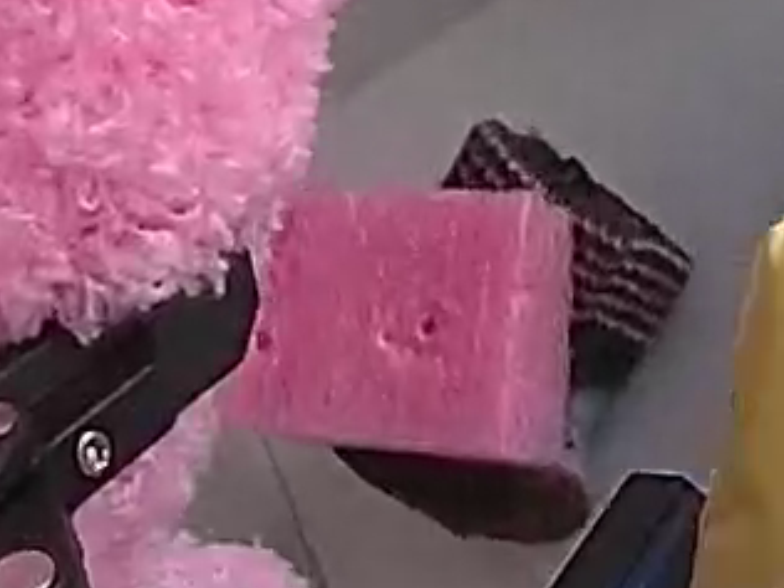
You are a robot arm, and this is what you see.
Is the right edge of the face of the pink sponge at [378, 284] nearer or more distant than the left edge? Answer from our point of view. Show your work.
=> Normal (right, down, forward): [-0.51, -0.14, -0.85]
Result: Nearer
